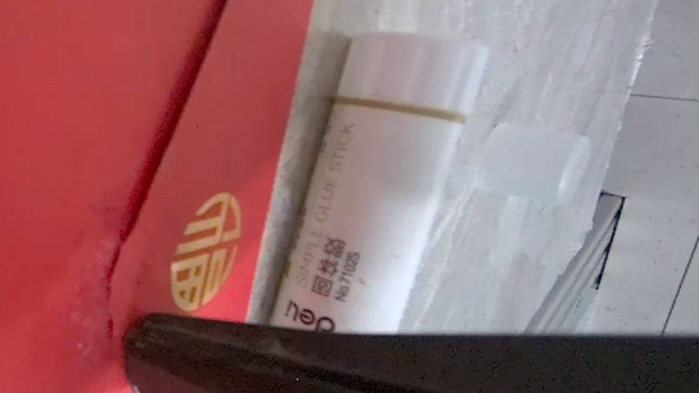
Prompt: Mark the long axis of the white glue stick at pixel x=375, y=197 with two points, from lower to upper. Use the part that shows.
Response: x=322, y=346 and x=432, y=35

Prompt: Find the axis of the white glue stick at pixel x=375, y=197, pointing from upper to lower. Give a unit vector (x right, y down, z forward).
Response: [-0.29, 0.95, 0.07]

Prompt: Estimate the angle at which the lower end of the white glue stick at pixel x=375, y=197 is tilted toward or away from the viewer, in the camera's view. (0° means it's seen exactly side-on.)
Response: Away by 4°

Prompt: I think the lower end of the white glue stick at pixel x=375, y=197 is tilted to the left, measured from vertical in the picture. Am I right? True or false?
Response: True

